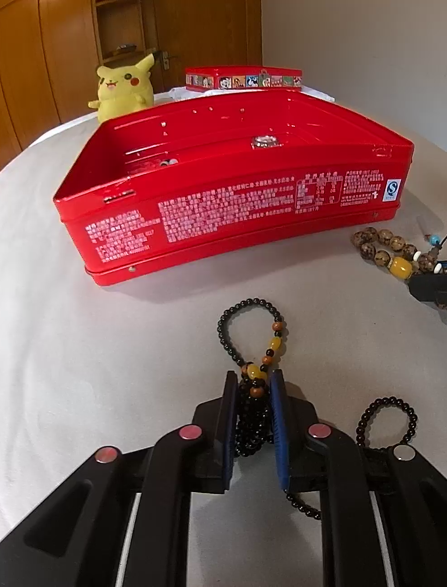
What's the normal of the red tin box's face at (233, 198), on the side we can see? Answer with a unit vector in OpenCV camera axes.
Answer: (0.25, 0.70, -0.66)
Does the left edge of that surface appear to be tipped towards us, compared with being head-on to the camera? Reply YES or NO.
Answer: YES
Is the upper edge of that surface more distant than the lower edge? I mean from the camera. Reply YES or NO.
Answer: NO
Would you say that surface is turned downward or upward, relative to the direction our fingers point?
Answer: down
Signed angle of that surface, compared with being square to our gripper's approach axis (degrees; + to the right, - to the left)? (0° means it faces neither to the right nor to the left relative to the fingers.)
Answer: 22
